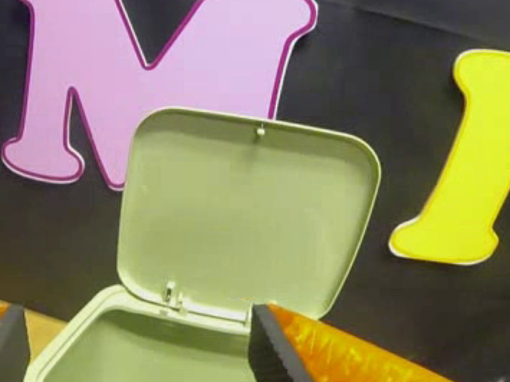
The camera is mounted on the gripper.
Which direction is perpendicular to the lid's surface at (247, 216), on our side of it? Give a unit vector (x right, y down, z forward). (-0.06, 0.32, -0.94)
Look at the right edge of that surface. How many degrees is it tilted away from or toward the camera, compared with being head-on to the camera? 5° toward
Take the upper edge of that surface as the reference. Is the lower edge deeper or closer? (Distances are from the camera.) deeper
